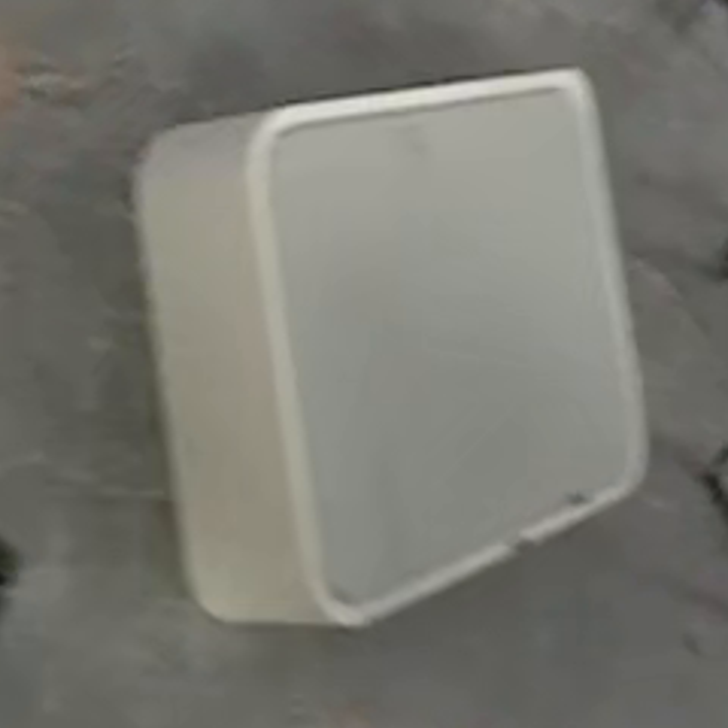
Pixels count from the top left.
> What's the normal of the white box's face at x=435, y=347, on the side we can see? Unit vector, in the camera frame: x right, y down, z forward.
[0.83, -0.07, -0.56]
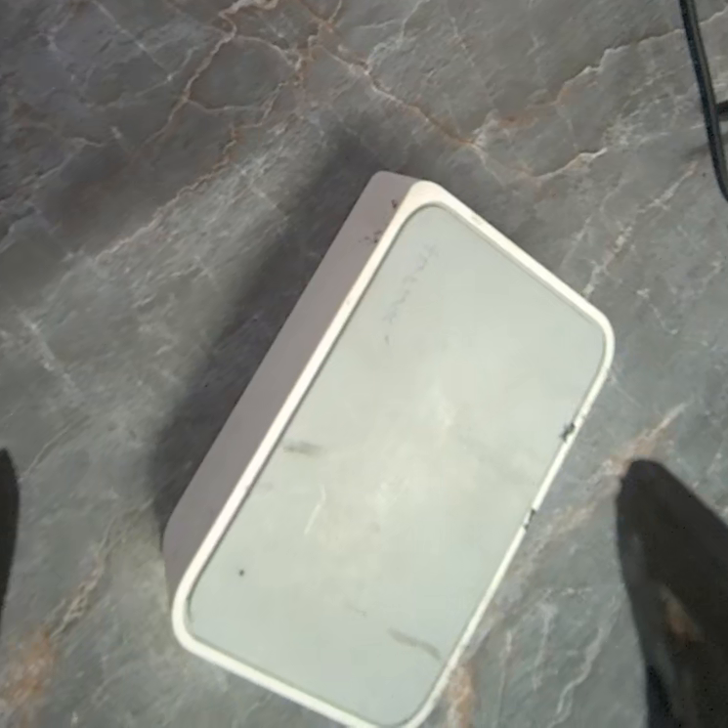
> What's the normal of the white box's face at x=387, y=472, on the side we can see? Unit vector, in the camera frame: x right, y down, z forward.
[0.36, 0.34, -0.87]
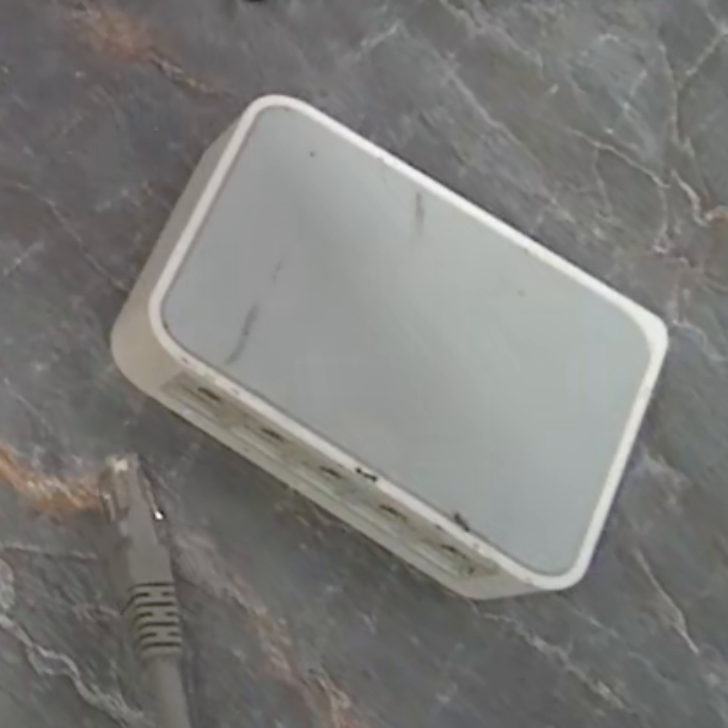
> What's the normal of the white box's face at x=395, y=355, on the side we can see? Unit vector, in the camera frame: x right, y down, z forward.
[0.52, -0.28, -0.81]
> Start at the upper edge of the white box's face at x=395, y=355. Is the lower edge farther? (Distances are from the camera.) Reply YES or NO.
NO
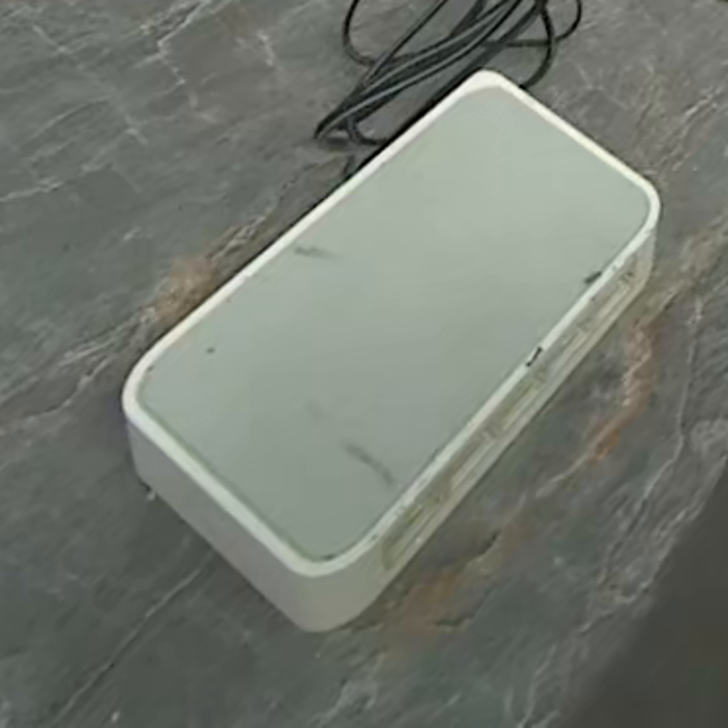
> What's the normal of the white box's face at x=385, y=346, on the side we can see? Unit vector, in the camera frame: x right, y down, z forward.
[-0.08, -0.51, -0.86]
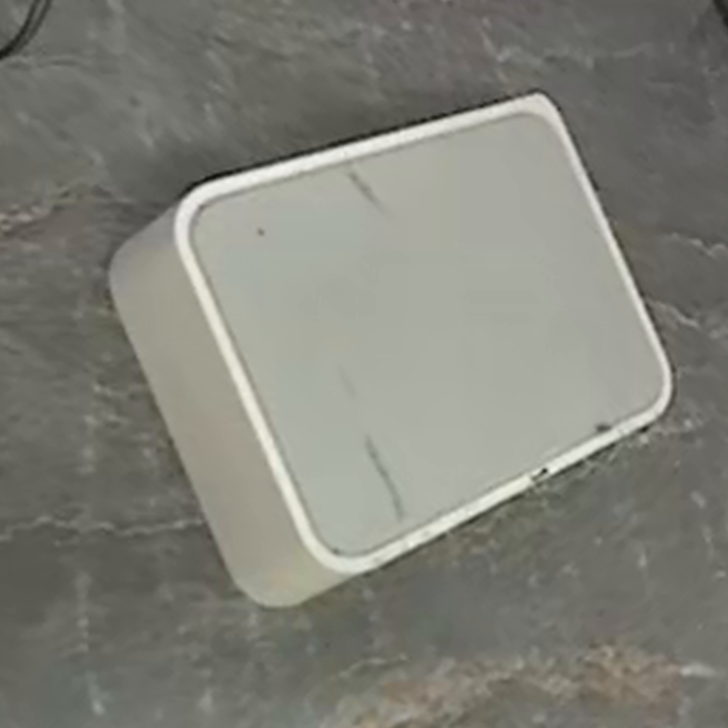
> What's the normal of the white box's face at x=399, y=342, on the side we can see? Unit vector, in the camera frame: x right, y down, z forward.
[0.58, -0.33, -0.74]
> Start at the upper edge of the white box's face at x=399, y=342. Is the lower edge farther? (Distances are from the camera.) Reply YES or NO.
NO
